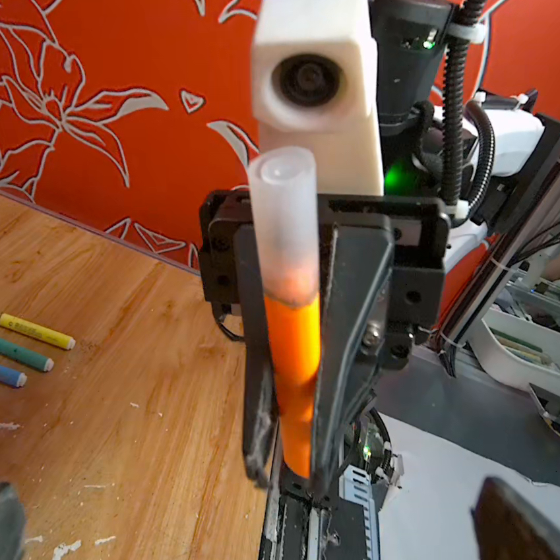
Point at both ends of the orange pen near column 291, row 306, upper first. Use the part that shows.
column 283, row 147 and column 299, row 478
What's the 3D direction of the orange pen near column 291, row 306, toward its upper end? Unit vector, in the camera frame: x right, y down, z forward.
(-0.05, -0.79, -0.62)
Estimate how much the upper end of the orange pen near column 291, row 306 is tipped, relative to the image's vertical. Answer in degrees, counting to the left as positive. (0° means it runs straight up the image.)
3
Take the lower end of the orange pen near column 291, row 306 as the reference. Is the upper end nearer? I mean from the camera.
yes
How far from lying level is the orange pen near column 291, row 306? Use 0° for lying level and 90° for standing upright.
67°
